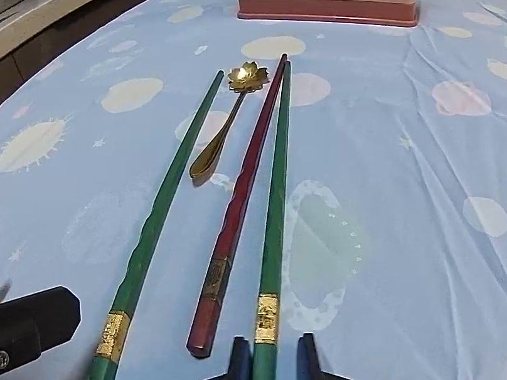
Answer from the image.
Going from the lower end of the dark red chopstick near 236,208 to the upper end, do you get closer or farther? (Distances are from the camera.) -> farther
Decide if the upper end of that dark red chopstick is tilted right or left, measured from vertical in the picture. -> right
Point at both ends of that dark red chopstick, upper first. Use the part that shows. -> 283,61 and 195,358
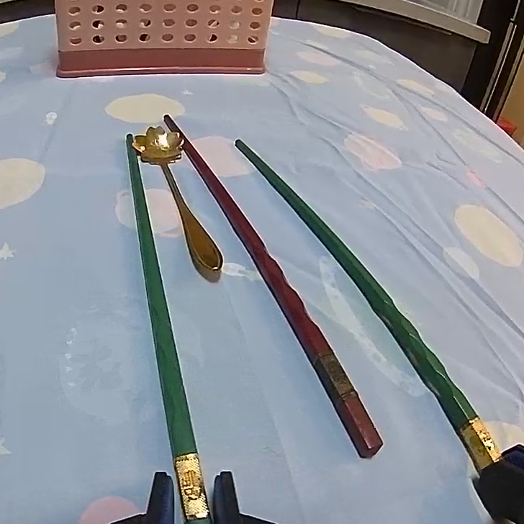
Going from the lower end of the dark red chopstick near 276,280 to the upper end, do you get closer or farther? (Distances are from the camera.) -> farther
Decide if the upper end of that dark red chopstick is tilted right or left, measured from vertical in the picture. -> left
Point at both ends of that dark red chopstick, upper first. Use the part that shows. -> 165,116 and 374,455
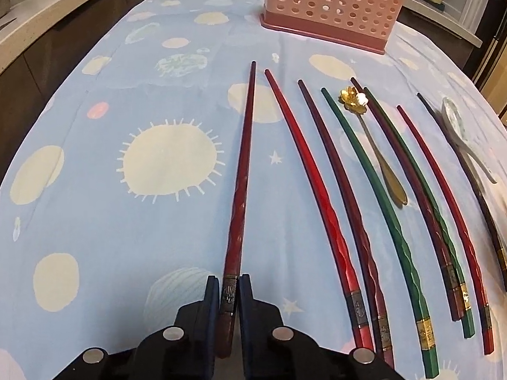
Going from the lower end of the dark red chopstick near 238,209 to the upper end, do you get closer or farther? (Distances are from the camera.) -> farther
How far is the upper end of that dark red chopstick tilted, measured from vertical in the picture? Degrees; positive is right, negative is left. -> 6
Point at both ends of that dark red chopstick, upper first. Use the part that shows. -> 253,61 and 221,358
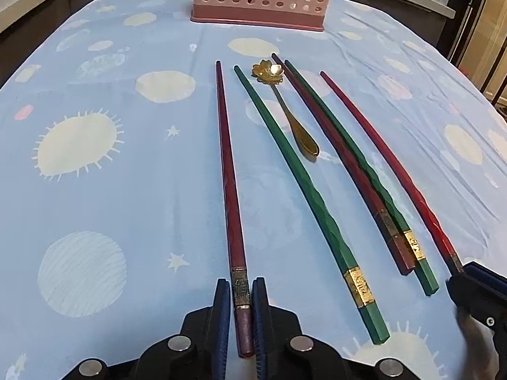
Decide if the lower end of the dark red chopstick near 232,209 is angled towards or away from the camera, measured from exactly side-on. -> towards
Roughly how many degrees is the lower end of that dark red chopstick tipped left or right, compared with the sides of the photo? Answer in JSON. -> {"direction": "right", "degrees": 6}
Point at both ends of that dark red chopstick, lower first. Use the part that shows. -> 247,357 and 218,61
